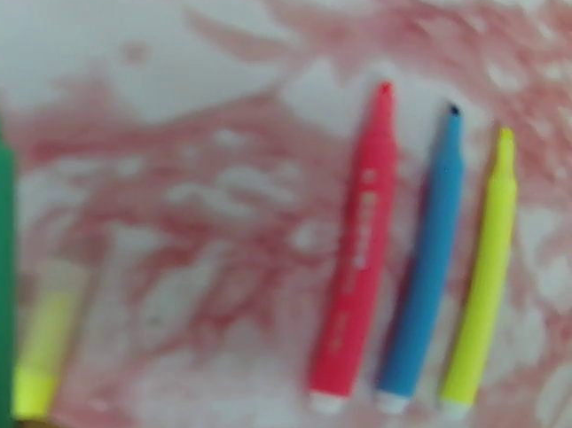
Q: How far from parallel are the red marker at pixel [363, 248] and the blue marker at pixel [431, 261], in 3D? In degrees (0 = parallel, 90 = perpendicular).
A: 6 degrees
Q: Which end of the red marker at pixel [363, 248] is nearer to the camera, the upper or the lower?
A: Lower
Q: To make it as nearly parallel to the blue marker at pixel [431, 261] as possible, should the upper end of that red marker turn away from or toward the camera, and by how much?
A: Turn it 3 degrees away from the camera
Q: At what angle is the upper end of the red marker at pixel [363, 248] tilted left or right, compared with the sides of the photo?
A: 10 degrees right
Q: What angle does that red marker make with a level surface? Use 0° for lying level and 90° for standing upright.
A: 0 degrees
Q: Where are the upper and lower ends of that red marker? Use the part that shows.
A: [382, 81] and [321, 411]
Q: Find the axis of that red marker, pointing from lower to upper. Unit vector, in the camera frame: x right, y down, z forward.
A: x=0.19, y=-0.95, z=0.26
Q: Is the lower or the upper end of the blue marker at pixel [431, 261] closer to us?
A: Lower
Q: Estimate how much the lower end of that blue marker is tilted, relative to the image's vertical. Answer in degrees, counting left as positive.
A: 12
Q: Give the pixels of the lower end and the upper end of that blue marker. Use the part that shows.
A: [386, 412] and [453, 105]
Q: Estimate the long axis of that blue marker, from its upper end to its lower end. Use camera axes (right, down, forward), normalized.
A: x=-0.27, y=0.91, z=-0.30
